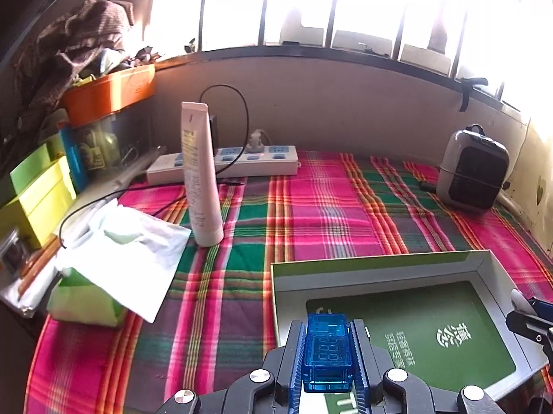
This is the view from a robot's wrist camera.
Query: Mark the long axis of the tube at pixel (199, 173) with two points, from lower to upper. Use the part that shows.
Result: (211, 246) and (193, 100)
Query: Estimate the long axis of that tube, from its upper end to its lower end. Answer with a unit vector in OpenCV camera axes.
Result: (0.01, 0.87, 0.49)
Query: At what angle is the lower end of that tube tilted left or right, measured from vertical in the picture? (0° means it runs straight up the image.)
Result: 7 degrees right
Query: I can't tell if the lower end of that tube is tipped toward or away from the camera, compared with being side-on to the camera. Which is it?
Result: away
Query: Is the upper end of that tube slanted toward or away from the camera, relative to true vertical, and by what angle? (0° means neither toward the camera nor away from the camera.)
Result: 3 degrees away
